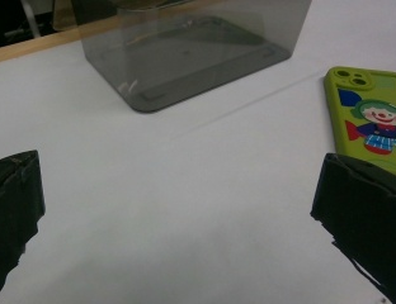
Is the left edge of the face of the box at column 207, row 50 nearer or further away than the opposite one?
Nearer.
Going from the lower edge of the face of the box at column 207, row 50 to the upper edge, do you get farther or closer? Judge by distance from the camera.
Closer.
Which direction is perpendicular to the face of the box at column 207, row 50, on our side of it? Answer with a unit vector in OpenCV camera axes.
x=0.60, y=0.61, z=-0.53
